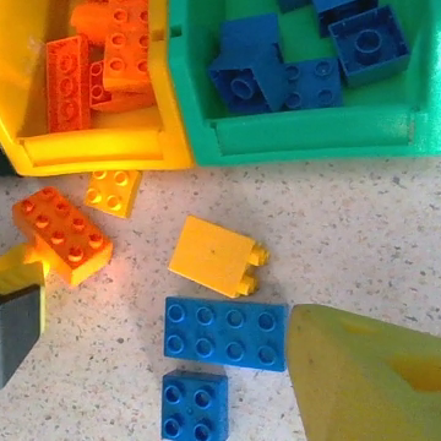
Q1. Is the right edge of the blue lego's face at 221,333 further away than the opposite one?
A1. No

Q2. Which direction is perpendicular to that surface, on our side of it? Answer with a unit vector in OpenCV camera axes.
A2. [-0.22, -0.11, -0.97]

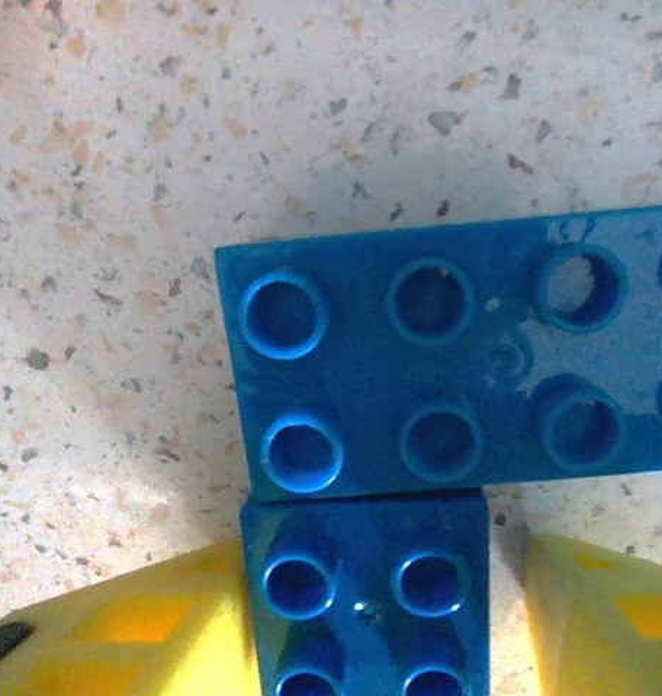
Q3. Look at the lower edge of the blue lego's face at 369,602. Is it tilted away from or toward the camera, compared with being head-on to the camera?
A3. Away

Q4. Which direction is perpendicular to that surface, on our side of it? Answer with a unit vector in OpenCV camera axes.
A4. [-0.09, 0.17, -0.98]

